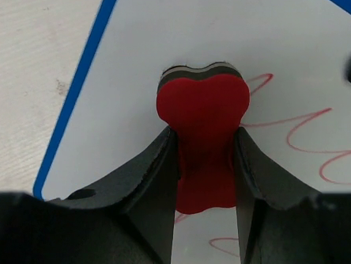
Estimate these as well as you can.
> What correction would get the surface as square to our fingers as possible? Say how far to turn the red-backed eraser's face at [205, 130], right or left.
Turn it 5° left
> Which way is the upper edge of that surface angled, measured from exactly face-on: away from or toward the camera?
Toward
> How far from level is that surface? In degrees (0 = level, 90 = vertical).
31°
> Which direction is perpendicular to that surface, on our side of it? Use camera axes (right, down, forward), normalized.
(-0.06, 0.49, -0.87)
